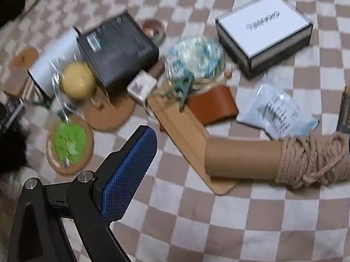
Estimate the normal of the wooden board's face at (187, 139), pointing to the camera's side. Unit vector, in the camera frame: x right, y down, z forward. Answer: (-0.36, -0.28, -0.89)
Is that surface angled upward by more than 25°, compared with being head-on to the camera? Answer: No.
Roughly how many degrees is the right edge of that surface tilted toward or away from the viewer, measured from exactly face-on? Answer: Toward by 19°.
